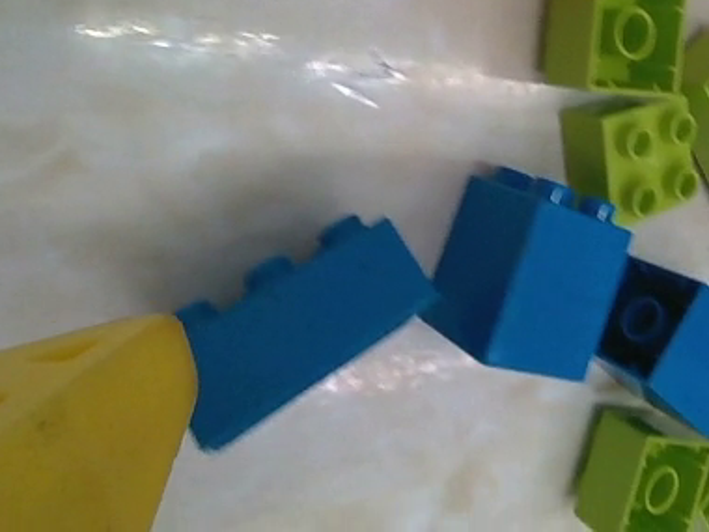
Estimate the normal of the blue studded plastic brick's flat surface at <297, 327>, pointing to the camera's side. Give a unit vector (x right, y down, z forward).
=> (0.13, -0.19, -0.97)
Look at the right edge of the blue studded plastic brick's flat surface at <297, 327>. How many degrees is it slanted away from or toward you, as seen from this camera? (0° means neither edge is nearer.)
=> 4° away
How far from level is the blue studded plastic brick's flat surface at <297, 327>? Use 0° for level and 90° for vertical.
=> 31°
